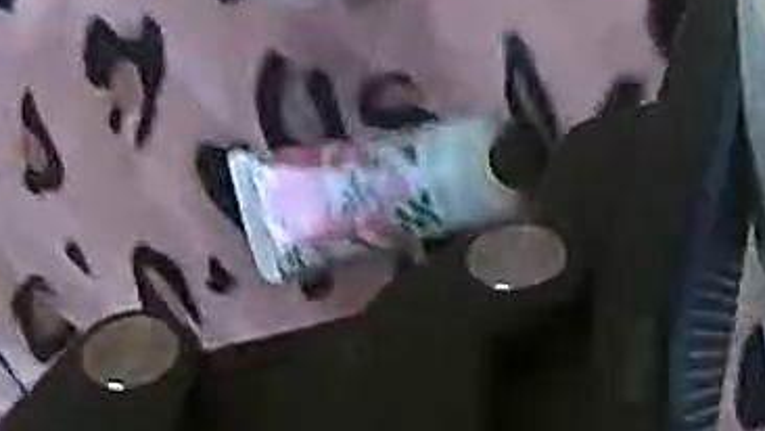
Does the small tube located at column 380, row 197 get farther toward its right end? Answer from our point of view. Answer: no
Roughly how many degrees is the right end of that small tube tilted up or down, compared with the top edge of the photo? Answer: up by 14 degrees
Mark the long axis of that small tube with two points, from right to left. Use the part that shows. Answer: column 517, row 161 and column 242, row 230
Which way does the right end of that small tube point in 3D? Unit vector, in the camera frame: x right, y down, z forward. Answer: x=0.63, y=-0.17, z=-0.76
